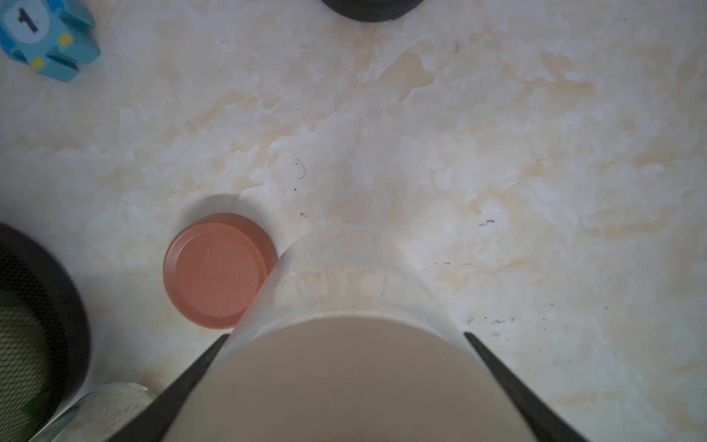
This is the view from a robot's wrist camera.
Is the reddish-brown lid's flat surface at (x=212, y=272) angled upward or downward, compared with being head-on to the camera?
Downward.
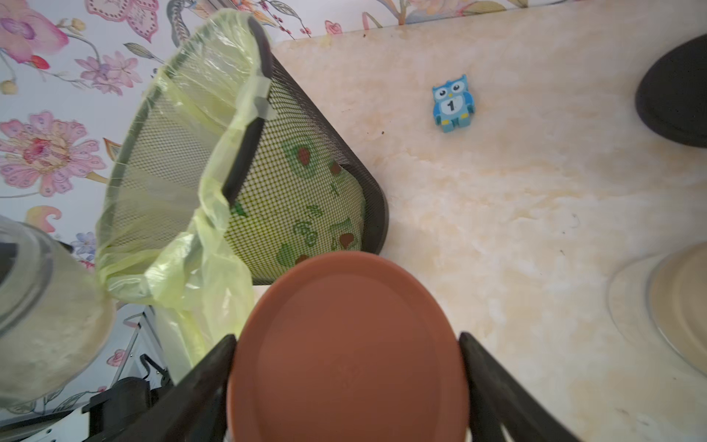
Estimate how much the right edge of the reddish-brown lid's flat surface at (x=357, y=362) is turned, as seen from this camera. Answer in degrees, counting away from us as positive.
0
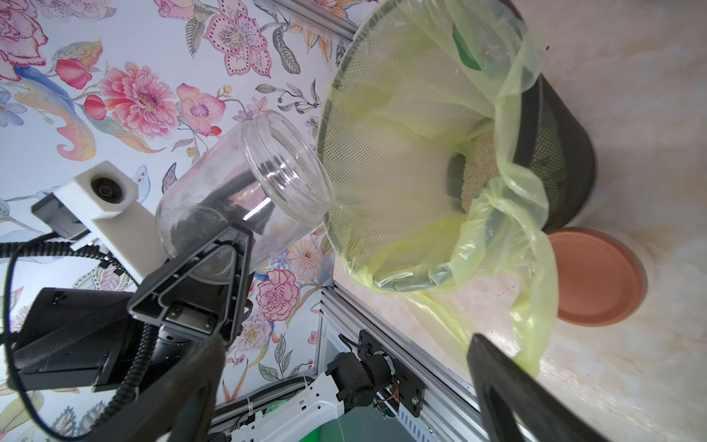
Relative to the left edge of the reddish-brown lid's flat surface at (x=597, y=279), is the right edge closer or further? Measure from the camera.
Closer.
